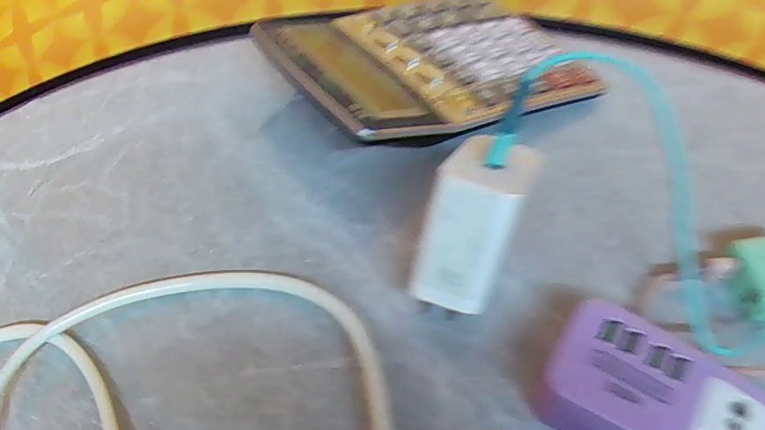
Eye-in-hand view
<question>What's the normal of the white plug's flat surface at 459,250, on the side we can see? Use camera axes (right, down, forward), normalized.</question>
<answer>[-0.37, 0.45, -0.81]</answer>
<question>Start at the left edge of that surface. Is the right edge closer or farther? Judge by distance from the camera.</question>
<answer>closer</answer>
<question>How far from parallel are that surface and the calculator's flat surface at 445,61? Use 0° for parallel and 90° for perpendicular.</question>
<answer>74°</answer>
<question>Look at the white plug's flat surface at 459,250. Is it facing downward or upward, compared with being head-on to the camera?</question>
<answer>down</answer>
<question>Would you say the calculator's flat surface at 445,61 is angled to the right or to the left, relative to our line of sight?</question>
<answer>right</answer>
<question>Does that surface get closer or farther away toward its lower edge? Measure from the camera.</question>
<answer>closer</answer>
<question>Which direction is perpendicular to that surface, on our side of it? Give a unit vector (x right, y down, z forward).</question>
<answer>[0.09, -0.66, -0.74]</answer>
